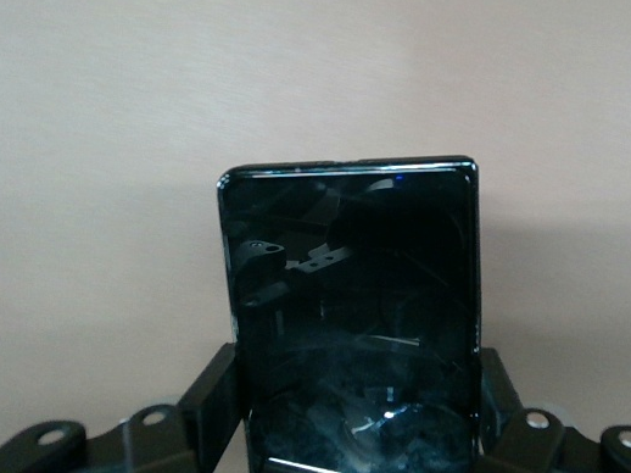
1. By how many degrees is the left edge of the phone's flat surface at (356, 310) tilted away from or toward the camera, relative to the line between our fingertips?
Away by 4 deg.
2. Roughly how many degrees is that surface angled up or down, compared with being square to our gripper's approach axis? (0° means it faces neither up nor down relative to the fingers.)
Down by 3 deg.
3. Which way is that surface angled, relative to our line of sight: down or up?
Down.
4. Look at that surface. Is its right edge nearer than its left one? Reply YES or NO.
YES
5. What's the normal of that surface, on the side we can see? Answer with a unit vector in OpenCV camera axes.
x=-0.22, y=0.25, z=-0.94
